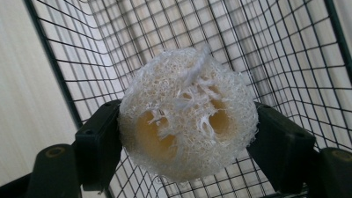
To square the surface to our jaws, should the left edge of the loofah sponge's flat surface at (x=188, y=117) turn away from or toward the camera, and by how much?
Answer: Turn it 4 degrees toward the camera
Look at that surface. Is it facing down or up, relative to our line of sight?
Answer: Down
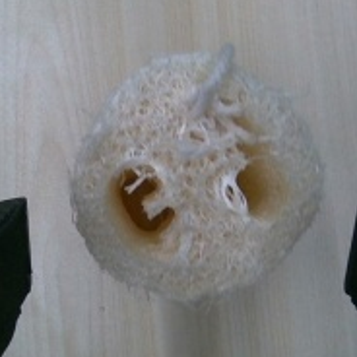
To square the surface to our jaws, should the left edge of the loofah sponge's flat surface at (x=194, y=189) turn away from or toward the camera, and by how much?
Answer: Turn it 2 degrees toward the camera
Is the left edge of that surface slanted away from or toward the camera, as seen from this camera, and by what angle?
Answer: 5 degrees toward
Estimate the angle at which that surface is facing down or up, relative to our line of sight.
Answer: 10 degrees down
